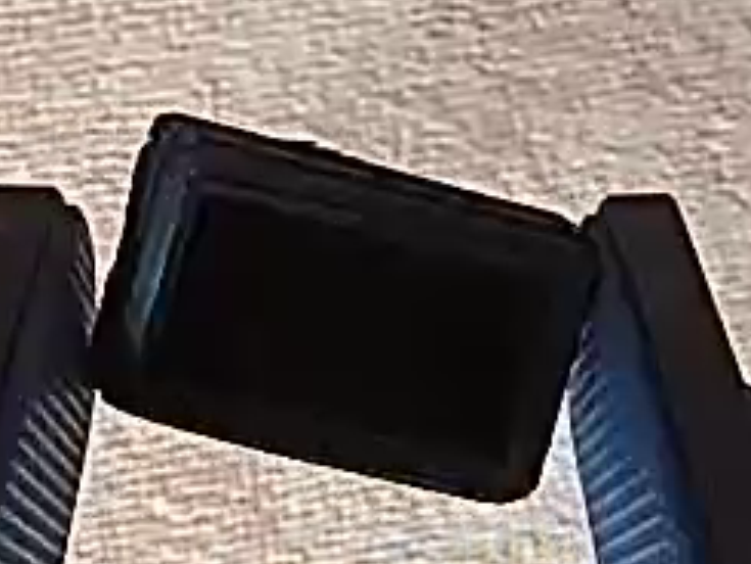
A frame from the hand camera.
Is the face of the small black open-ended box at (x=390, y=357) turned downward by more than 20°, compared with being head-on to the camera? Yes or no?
yes
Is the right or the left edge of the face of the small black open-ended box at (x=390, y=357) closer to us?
left
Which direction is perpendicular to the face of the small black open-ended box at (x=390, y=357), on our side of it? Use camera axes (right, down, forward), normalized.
x=0.14, y=0.59, z=-0.79
